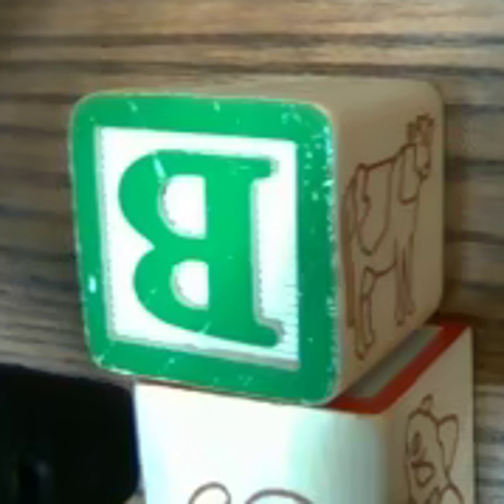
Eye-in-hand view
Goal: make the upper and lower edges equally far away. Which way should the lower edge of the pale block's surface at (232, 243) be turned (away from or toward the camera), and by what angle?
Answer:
turn it toward the camera by 15 degrees
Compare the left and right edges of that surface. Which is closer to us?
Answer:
right
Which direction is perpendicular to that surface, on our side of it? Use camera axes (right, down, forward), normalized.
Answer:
x=-0.50, y=0.23, z=-0.83
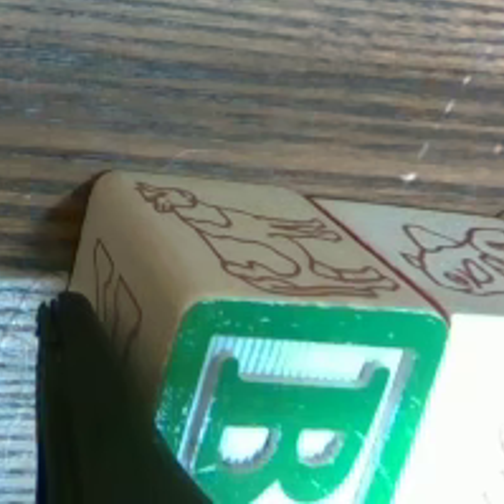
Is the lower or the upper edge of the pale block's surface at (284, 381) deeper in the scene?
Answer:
lower
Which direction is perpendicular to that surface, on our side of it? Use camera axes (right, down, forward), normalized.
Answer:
x=0.41, y=0.42, z=-0.81
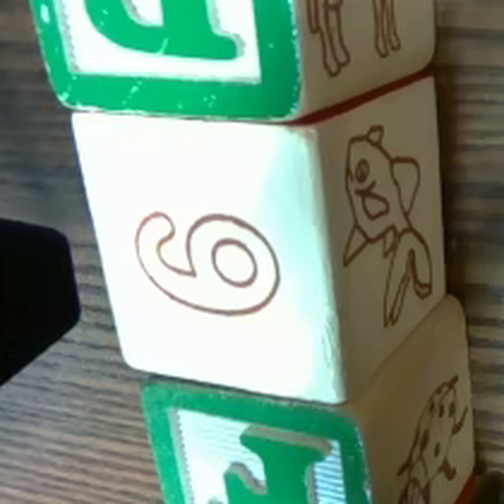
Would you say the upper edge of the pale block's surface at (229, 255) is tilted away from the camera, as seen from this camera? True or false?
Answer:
false
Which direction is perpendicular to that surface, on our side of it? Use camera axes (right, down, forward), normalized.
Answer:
x=-0.55, y=0.36, z=-0.75
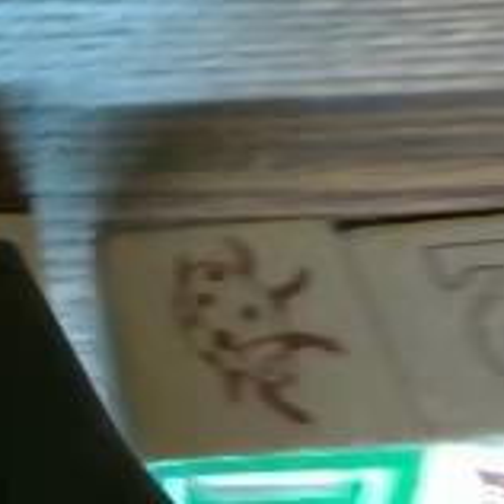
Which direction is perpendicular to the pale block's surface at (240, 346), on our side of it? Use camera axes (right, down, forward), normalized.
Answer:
x=0.11, y=-0.66, z=-0.74
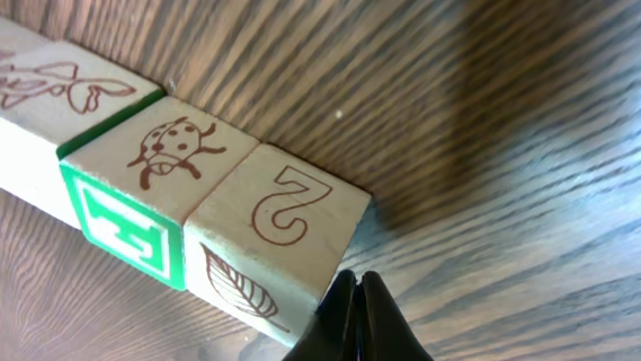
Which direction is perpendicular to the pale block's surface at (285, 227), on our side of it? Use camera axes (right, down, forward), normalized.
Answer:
x=0.16, y=-0.62, z=-0.76
